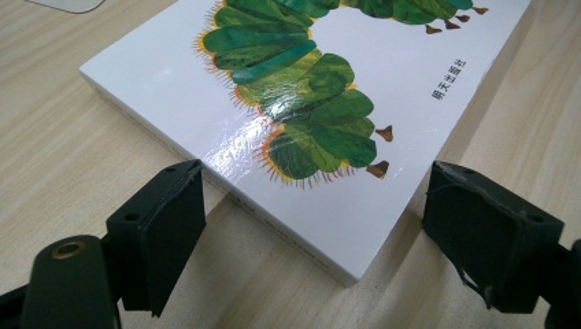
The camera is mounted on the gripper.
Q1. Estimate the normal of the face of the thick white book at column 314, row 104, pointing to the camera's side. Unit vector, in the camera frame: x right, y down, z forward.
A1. (0.02, -0.46, -0.89)

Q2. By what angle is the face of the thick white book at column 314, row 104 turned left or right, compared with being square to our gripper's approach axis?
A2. Right by 1 degree.

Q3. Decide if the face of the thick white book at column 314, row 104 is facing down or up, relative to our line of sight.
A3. Up.

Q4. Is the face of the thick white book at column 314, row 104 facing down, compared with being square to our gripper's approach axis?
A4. No.

